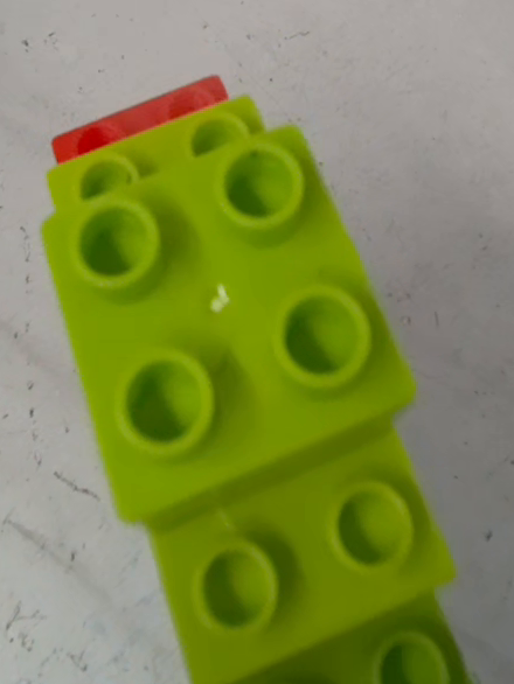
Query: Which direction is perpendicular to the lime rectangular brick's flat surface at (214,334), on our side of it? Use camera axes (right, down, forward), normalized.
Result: (-0.05, -0.22, -0.97)
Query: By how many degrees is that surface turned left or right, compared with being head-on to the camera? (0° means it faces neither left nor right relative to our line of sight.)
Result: 6 degrees left
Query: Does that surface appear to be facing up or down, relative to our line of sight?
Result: Up
